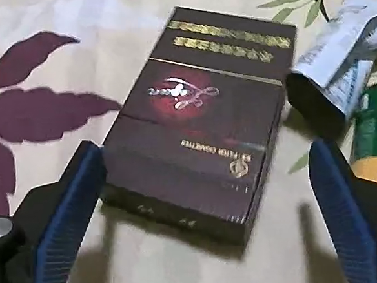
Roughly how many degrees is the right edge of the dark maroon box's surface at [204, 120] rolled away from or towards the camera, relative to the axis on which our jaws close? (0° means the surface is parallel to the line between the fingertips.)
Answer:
1° towards the camera
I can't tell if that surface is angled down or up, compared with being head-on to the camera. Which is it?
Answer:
up
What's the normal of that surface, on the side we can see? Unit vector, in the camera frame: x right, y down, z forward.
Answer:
[-0.03, -0.49, -0.87]
